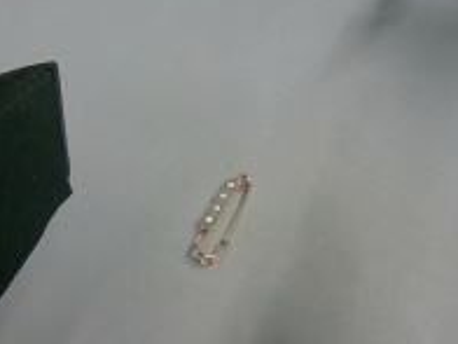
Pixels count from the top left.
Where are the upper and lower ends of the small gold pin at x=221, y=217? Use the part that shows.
x=242, y=173 and x=198, y=263

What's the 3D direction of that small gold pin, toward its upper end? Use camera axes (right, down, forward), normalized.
(0.38, -0.73, 0.57)

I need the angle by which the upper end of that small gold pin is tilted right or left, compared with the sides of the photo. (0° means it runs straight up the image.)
26° right.

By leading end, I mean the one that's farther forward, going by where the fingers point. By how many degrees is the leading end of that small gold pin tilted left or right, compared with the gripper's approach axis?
20° right.

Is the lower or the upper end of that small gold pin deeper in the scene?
Upper.

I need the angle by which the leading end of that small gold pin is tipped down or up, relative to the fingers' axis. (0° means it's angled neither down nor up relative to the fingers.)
20° up.

